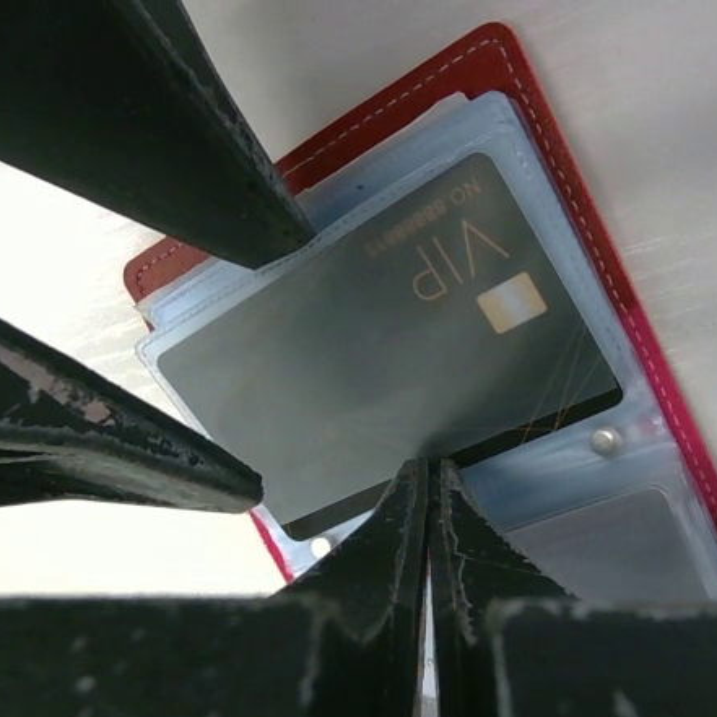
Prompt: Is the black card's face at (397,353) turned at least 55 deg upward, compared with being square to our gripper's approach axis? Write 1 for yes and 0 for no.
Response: 0

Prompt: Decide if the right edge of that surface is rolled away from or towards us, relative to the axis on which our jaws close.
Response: towards us

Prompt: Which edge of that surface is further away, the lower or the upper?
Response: the lower edge

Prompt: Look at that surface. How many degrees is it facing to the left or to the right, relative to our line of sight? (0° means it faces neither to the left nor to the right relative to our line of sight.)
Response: to the left by 19 deg

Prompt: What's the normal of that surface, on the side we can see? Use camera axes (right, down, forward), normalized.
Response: (-0.36, 0.27, -0.89)

